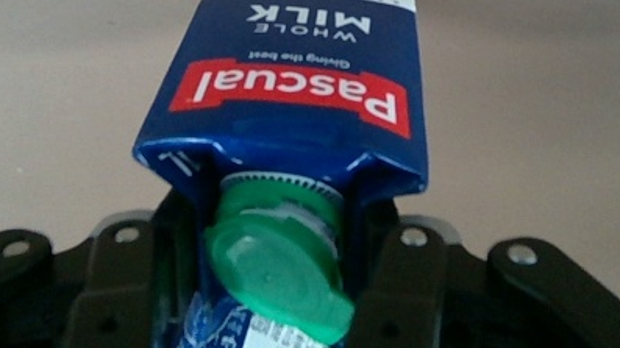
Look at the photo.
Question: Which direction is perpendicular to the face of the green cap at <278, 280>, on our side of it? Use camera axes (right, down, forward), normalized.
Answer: (-0.24, 0.55, -0.80)

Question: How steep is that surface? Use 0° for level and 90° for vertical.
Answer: 11°

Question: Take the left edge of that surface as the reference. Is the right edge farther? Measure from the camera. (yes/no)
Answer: No

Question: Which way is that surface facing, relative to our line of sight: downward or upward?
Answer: Down

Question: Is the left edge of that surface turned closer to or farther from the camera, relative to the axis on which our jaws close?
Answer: Farther

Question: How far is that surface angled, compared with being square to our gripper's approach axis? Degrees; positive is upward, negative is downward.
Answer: -11

